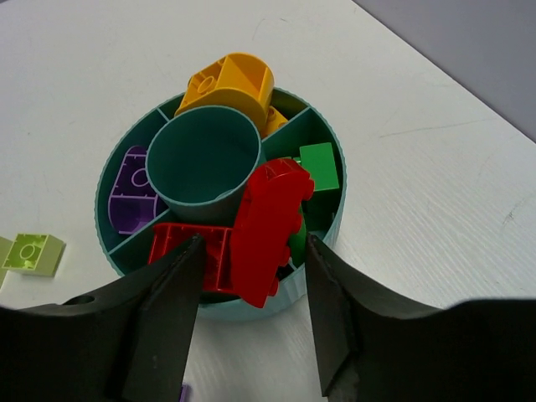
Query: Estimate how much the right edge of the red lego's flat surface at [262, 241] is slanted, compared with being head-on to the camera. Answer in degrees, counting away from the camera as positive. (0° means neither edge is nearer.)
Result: 2
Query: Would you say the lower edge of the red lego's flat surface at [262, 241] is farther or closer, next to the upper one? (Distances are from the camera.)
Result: farther
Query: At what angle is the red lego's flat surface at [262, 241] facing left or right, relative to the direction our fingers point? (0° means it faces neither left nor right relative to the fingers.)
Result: right by 4°
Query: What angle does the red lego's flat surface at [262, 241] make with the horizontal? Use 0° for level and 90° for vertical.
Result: 43°
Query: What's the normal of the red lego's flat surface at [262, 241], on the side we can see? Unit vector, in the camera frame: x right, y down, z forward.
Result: x=0.05, y=0.24, z=-0.97
